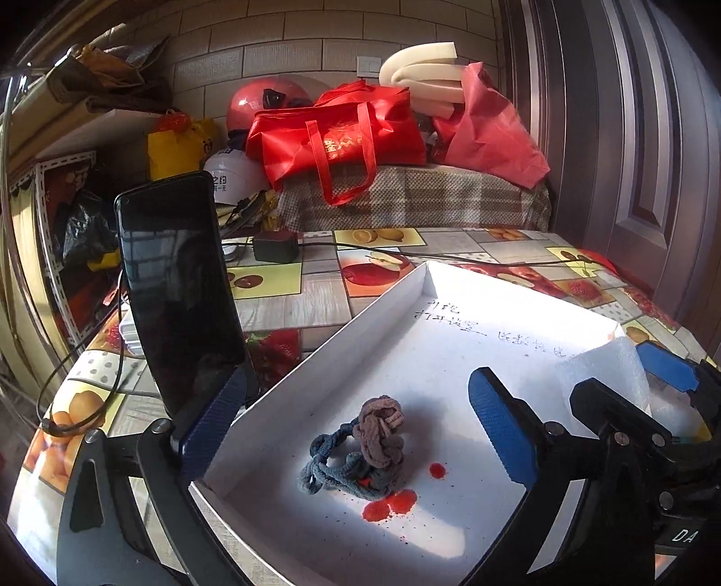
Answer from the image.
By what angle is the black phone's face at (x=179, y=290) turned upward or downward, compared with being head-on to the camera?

Downward by 4 degrees.

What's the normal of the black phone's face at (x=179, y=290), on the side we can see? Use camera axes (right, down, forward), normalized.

x=0.50, y=0.08, z=-0.86

